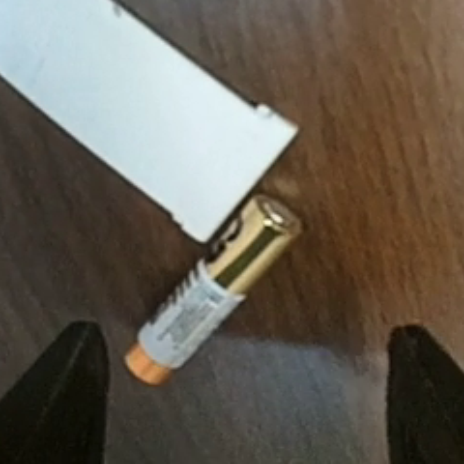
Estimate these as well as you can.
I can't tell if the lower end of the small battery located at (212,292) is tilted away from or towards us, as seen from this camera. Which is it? Away.
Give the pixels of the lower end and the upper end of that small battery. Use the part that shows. (137,377) and (283,204)
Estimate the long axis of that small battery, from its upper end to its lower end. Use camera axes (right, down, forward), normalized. [-0.57, 0.72, 0.39]
